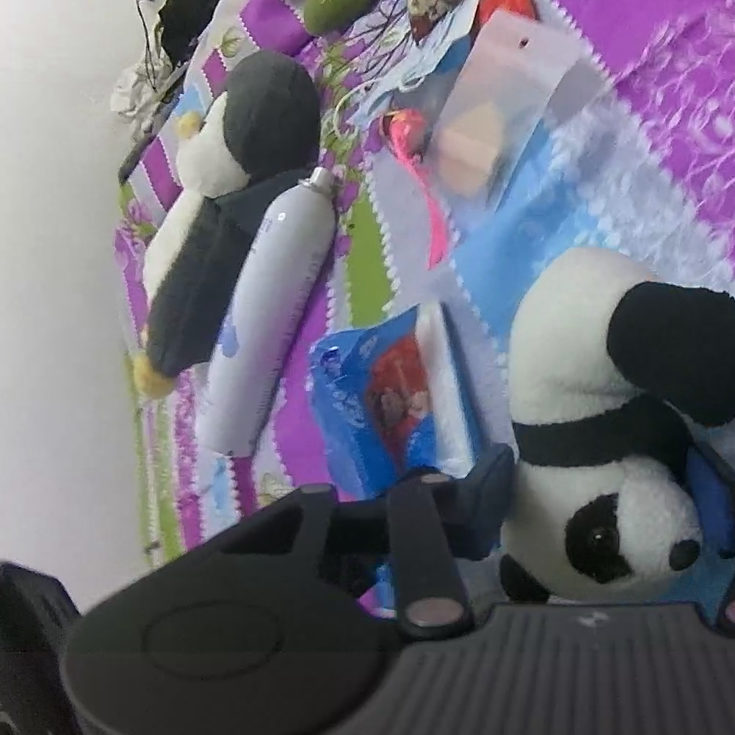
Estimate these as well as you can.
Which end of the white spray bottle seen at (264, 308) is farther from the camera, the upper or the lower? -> lower
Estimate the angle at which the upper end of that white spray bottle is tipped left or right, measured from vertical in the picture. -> right by 20 deg
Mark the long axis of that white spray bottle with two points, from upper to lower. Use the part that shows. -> (325, 168) and (219, 453)
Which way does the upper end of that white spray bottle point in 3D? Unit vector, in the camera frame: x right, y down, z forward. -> x=0.37, y=-0.91, z=-0.20
